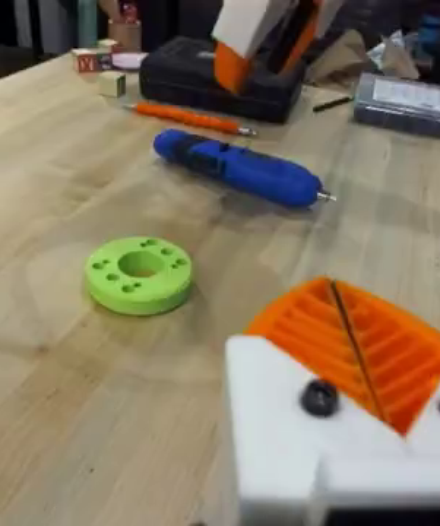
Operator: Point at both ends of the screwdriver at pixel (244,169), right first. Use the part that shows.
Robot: (334,200) and (155,138)
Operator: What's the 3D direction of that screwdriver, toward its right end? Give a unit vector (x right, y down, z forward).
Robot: (0.83, 0.37, -0.42)
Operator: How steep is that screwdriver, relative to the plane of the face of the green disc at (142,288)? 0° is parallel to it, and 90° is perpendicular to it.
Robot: 2°
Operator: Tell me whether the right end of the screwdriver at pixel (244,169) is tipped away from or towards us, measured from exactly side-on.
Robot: towards us
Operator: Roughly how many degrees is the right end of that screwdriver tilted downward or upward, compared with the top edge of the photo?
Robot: downward by 19°
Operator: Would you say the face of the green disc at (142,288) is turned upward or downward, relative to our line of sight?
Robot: upward
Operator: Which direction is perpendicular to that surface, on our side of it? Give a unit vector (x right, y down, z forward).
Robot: (0.10, -0.80, -0.59)
